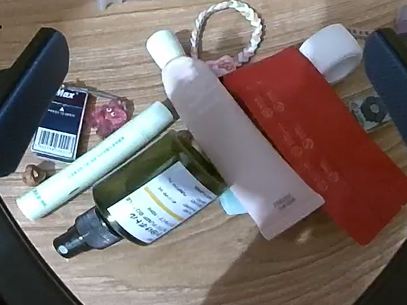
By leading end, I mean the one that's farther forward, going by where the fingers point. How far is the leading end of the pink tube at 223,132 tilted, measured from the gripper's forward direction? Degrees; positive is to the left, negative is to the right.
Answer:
32
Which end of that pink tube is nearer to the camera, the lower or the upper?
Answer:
The lower end
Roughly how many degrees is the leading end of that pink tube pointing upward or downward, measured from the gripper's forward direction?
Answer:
Upward by 15°
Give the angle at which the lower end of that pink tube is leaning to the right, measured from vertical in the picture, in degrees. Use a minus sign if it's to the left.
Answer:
37
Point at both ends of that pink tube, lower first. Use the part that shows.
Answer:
297,223 and 154,33
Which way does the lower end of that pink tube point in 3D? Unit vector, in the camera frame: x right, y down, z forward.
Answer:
[0.50, 0.79, -0.35]
